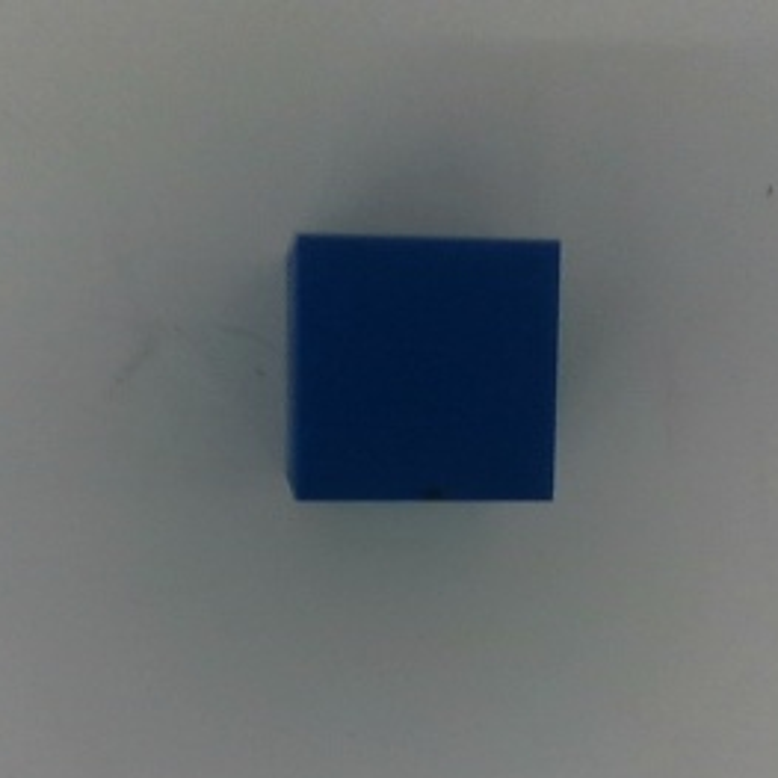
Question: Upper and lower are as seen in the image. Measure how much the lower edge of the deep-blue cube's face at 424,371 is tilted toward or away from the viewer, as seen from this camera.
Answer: toward by 3°

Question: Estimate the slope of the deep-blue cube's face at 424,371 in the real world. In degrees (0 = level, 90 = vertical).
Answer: 3°

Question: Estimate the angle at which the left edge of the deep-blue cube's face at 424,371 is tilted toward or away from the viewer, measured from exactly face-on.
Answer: toward by 6°

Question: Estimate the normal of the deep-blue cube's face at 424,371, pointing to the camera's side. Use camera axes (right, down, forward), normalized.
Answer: (0.07, -0.03, -1.00)

